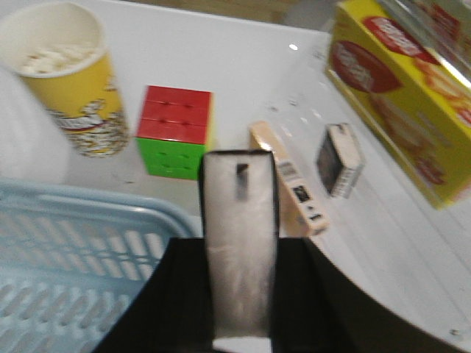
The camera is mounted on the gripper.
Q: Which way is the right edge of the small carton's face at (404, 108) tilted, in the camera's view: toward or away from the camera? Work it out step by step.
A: Normal (right, down, forward): (-0.90, 0.36, -0.23)
Result: toward the camera
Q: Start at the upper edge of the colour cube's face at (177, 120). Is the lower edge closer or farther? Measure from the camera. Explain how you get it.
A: Normal (right, down, forward): (0.06, -0.50, -0.86)
Result: closer
